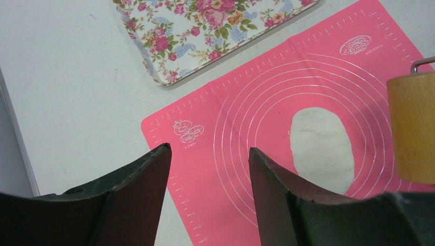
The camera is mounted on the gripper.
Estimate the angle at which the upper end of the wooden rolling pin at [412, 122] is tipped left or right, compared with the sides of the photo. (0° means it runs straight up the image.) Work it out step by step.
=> Ends: upper [407, 62]; lower [418, 182]
Result: left by 5 degrees
